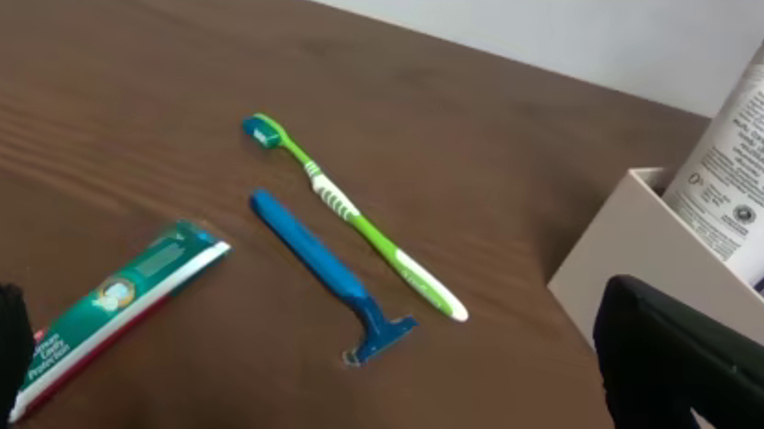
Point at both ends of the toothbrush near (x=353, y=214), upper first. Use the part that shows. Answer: (x=253, y=112) and (x=462, y=324)
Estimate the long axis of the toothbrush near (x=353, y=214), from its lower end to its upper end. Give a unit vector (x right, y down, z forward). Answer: [-0.66, -0.64, 0.39]
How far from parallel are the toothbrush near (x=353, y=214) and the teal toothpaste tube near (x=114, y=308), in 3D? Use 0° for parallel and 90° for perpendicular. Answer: 67°.
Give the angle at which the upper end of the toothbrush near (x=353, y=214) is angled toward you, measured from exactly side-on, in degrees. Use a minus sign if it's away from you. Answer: -26
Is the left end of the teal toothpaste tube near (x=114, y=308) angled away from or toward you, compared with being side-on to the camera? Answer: Toward.
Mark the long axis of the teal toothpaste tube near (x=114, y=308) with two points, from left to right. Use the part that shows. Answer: (x=0, y=408) and (x=211, y=224)
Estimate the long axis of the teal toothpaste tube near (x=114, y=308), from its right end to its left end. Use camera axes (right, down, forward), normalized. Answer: [-0.34, 0.49, -0.80]
